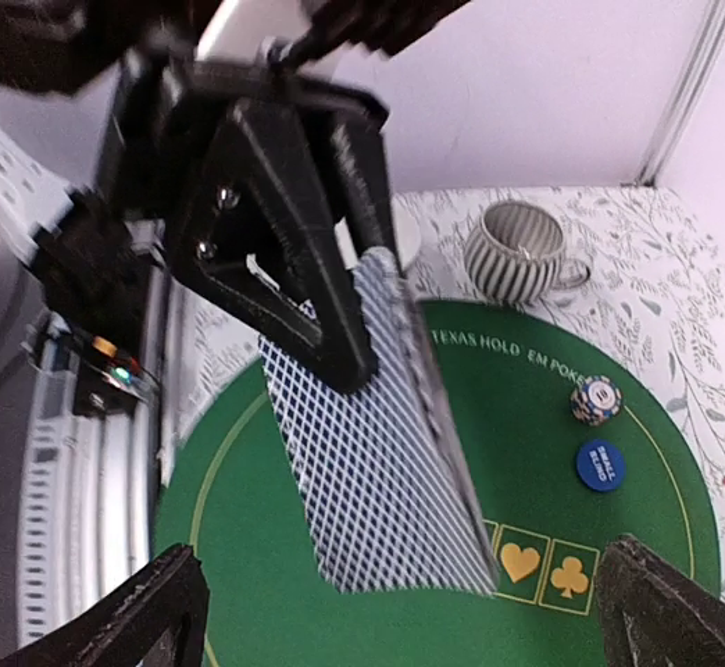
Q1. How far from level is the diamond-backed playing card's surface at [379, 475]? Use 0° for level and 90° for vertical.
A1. 47°

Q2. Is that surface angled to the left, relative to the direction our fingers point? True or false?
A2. true

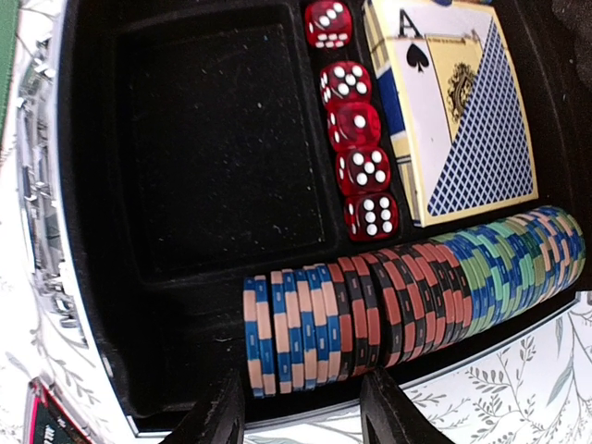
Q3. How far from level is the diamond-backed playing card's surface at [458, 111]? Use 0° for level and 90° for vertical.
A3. 3°

